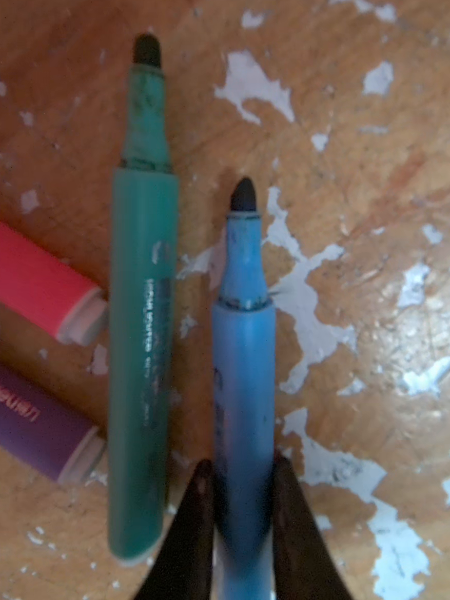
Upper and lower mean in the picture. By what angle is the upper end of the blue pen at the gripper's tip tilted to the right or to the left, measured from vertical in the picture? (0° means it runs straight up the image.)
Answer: 0°
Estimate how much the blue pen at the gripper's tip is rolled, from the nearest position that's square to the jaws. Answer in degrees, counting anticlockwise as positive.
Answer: 0
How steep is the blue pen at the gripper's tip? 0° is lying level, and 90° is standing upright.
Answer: 4°
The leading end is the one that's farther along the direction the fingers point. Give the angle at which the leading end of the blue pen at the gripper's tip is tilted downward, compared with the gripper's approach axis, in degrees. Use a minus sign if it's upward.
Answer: -72
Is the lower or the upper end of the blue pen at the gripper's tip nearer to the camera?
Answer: The upper end
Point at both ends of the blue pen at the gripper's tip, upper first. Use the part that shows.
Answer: [242, 177] and [242, 599]
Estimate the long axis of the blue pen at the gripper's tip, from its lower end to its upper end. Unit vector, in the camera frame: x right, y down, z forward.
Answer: [-0.01, -0.98, -0.20]
